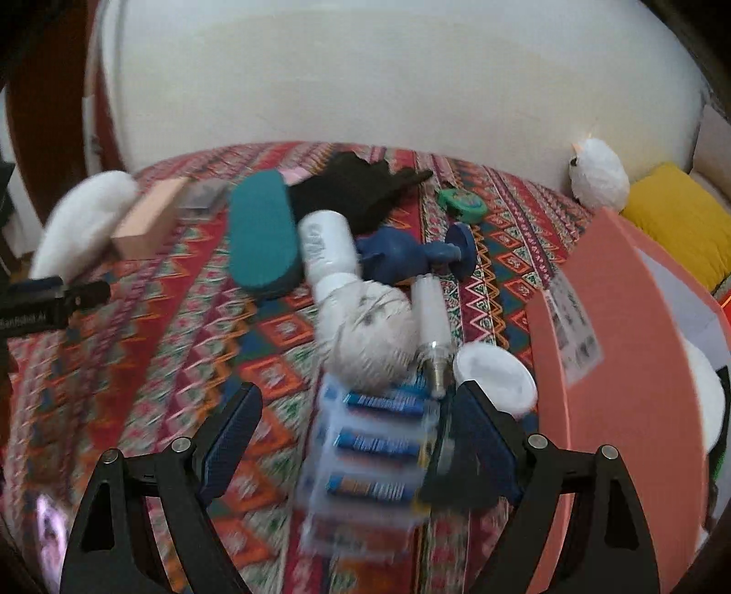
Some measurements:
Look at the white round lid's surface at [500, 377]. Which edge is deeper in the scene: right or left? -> the right edge
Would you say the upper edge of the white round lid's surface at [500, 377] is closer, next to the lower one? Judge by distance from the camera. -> nope
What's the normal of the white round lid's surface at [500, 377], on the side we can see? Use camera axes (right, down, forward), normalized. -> (0.09, -0.66, -0.75)
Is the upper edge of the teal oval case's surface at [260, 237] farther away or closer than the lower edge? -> farther away
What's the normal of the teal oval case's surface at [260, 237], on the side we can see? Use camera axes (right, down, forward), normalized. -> (-0.01, -0.55, -0.84)
